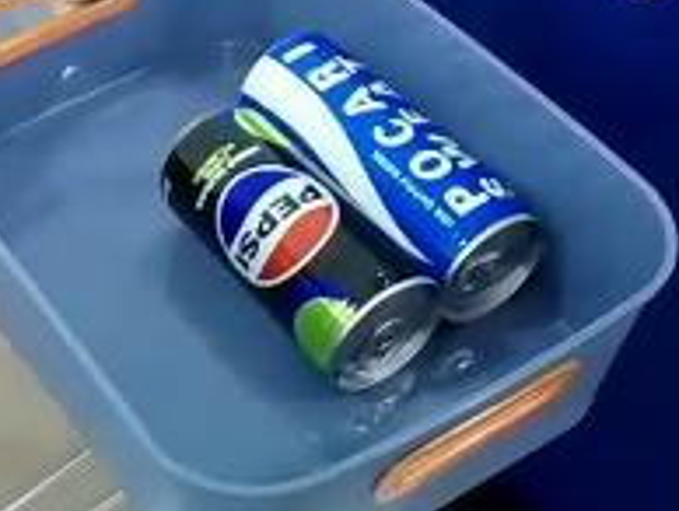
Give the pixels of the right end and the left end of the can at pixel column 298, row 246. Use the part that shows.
column 414, row 356 and column 179, row 139
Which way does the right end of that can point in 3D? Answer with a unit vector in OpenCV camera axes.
(0.66, 0.63, -0.42)
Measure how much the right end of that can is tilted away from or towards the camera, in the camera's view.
towards by 27 deg
